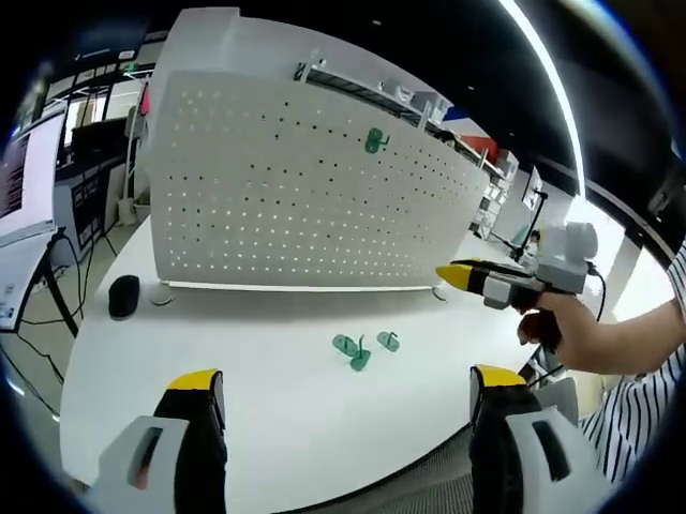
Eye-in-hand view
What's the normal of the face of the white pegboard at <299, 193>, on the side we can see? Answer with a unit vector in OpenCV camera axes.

[0.36, 0.53, -0.77]

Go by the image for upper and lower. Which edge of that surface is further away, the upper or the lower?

the lower edge

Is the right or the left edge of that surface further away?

the right edge

